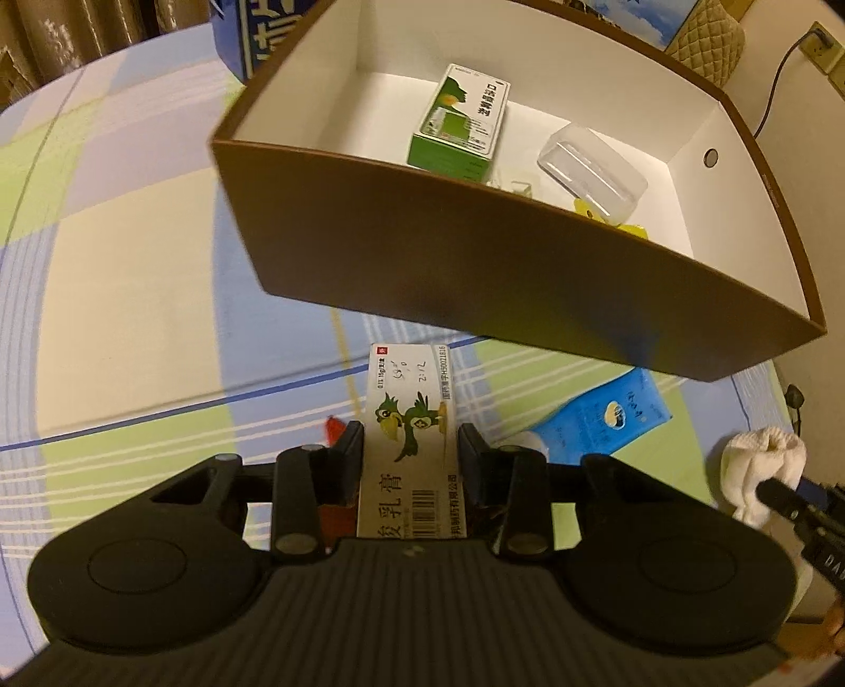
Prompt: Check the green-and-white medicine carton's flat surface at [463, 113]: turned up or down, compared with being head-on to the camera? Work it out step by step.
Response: Normal (right, down, forward): x=0.18, y=-0.30, z=-0.94
Result: Up.

